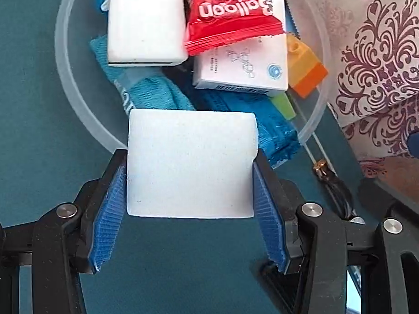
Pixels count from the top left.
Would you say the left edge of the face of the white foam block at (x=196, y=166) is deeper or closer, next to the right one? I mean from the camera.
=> Closer
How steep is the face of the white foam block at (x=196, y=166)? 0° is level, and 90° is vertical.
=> 7°
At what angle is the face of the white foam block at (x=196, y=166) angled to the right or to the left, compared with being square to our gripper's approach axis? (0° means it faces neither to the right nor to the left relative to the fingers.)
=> To the right by 7°
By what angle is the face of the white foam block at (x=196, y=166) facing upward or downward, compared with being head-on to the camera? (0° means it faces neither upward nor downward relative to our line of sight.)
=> Downward by 3°
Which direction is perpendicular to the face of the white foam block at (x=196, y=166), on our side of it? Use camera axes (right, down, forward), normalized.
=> (0.19, 0.02, -0.98)
